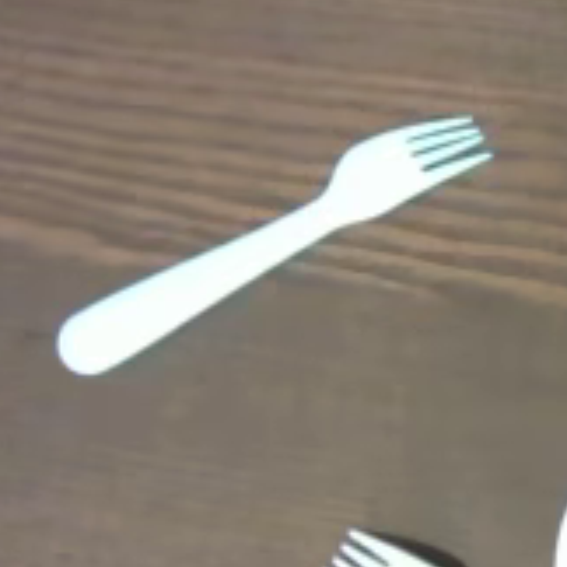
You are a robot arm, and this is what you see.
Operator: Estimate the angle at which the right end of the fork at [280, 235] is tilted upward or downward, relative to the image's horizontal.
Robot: 30° upward
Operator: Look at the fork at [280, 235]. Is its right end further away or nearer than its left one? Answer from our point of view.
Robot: nearer
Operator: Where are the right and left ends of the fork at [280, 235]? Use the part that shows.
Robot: [475, 122] and [64, 361]
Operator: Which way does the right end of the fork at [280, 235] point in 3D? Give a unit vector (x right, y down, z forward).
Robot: x=0.80, y=-0.54, z=-0.27
